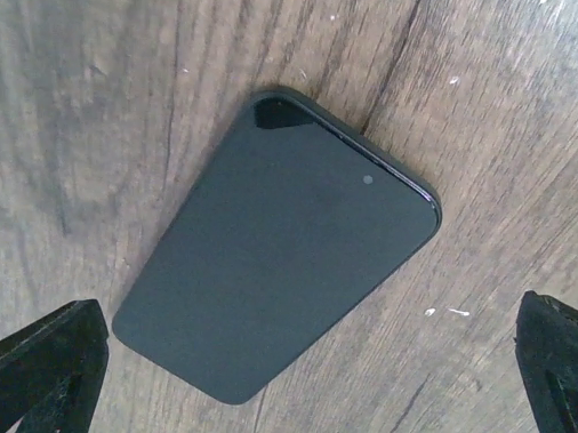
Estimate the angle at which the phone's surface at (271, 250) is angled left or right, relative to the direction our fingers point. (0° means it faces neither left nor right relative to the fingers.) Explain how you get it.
Normal (right, down, forward): [-0.24, 0.55, -0.80]
Fingers: [0.04, -0.53, 0.85]
Result: Left by 12°
